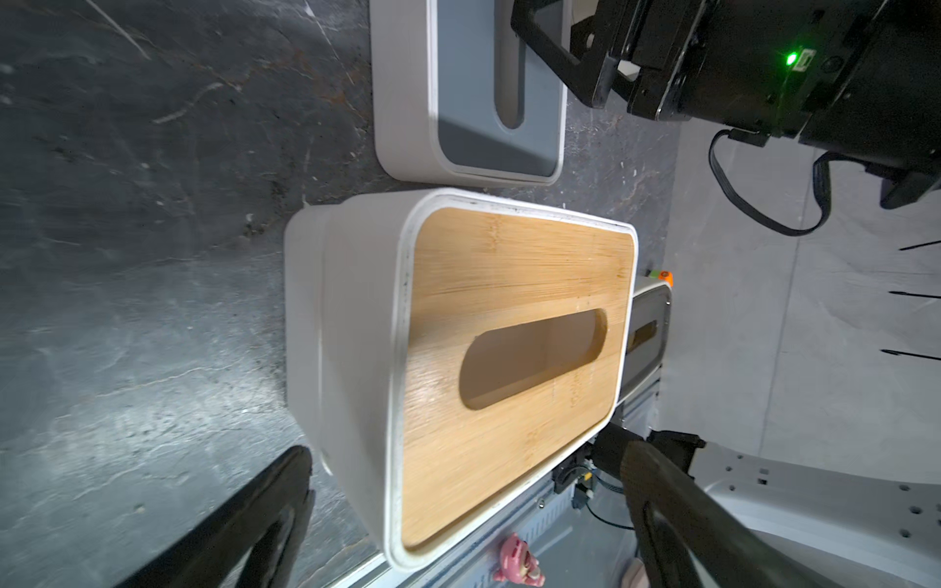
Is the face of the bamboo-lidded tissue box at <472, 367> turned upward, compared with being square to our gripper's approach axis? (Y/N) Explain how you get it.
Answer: Normal (right, down, forward): x=0.68, y=0.17, z=-0.71
Fingers: x=-0.01, y=-0.48, z=0.88
Result: Y
